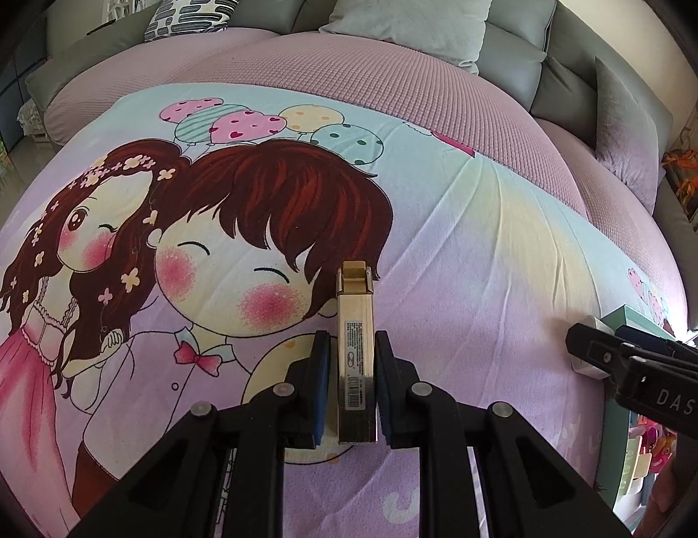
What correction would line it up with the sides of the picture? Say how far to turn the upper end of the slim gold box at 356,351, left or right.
turn it right by 1°

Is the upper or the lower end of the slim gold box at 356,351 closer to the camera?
the lower end

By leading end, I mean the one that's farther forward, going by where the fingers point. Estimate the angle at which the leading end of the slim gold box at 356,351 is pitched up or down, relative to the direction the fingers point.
up by 47°

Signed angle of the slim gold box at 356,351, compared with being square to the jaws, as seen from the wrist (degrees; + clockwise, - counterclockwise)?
0

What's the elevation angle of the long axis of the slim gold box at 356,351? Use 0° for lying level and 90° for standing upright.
0°

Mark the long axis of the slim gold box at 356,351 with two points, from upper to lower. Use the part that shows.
354,260 and 356,442

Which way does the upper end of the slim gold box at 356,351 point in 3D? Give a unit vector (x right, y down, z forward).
(-0.01, -0.88, 0.47)

